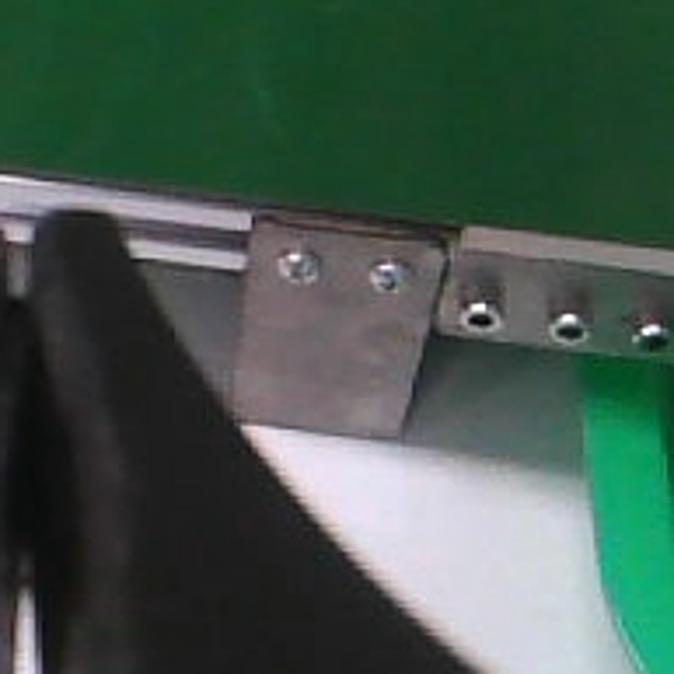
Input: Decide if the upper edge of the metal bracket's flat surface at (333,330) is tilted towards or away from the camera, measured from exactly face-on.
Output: towards
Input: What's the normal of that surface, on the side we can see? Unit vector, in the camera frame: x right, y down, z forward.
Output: x=-0.04, y=0.86, z=-0.50
